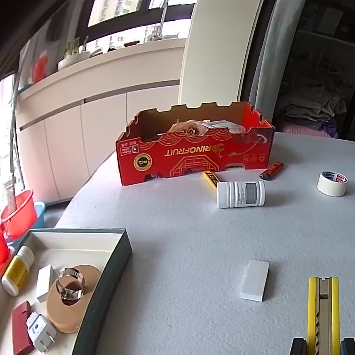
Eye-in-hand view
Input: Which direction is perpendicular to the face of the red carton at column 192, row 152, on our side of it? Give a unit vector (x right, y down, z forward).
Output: [0.01, 0.47, -0.88]
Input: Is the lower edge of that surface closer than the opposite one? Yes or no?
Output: No.
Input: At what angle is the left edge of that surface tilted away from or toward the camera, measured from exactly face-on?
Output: 3° toward.
